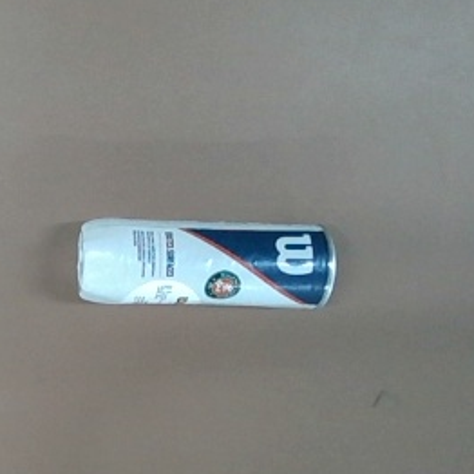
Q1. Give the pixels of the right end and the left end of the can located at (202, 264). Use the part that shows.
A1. (335, 272) and (78, 256)

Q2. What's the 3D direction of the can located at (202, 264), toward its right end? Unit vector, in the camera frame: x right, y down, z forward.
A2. x=0.93, y=0.07, z=0.36

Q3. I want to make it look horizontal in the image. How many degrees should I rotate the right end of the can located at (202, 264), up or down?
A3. Turn it up by 4 degrees.

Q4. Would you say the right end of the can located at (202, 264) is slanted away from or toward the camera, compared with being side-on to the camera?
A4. Away from the camera.

